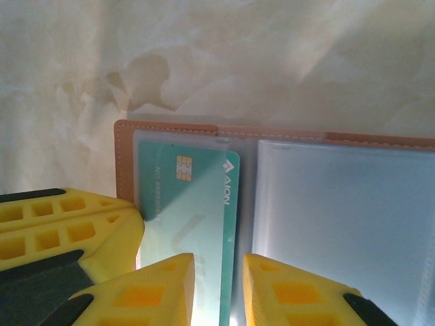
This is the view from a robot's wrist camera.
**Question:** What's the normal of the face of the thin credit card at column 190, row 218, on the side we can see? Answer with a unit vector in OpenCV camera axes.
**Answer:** (-0.43, 0.15, -0.89)

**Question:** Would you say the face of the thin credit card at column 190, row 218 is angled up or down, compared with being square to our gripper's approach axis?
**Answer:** Up

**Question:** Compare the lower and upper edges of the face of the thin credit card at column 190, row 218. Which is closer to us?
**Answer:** Upper

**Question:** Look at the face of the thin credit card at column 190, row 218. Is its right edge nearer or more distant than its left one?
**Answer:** Nearer

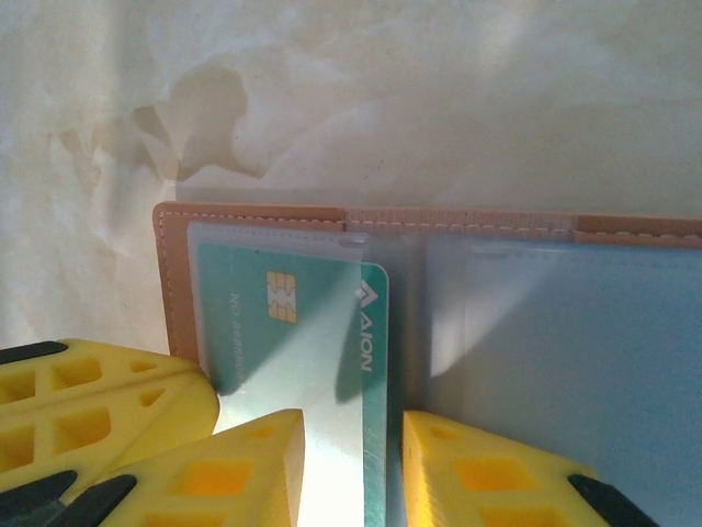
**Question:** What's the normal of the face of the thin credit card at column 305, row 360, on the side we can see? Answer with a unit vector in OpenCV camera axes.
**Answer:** (-0.50, 0.22, -0.84)

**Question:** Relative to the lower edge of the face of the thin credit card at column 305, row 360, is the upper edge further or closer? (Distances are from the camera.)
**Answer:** Closer

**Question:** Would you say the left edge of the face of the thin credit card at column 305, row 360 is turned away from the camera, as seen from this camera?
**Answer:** Yes

